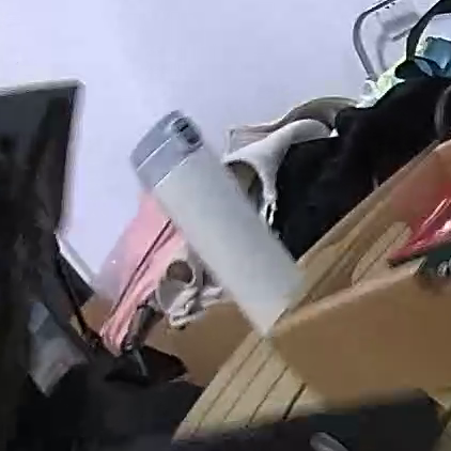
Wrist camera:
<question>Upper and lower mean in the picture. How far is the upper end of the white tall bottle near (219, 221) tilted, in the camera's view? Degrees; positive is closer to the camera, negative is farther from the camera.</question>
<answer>5</answer>
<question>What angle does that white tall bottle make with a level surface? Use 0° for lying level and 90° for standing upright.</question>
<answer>89 deg</answer>
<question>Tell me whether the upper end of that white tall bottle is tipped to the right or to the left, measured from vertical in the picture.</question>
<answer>Left</answer>
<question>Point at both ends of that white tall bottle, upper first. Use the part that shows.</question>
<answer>(152, 125) and (290, 315)</answer>
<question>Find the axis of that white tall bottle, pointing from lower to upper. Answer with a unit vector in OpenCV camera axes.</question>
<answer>x=-0.62, y=-0.78, z=-0.09</answer>
